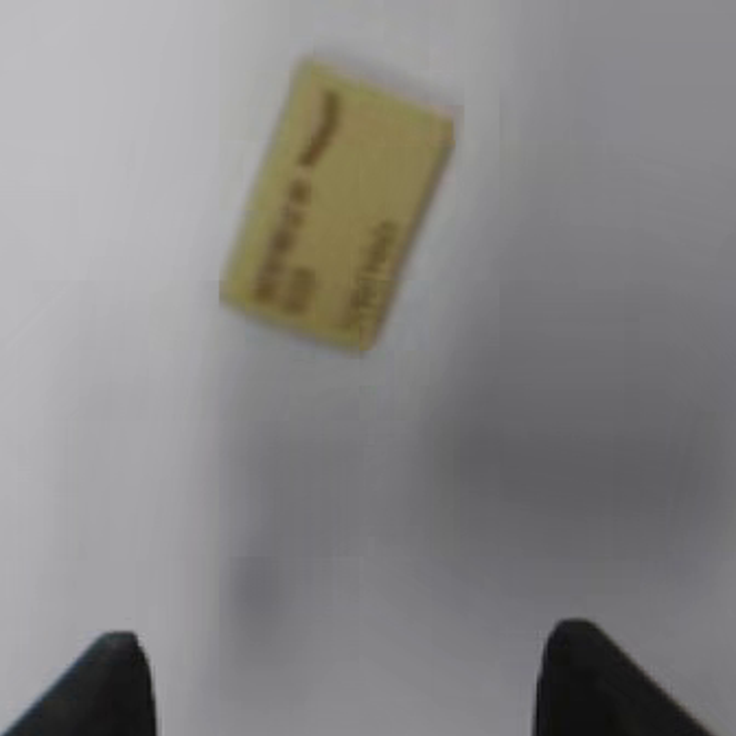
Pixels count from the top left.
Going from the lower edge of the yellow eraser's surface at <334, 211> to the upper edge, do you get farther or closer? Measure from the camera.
Closer.
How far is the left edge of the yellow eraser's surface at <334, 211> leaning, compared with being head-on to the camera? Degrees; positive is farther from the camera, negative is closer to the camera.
0
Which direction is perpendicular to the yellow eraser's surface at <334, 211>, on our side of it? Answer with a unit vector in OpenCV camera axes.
(0.03, 0.28, -0.96)
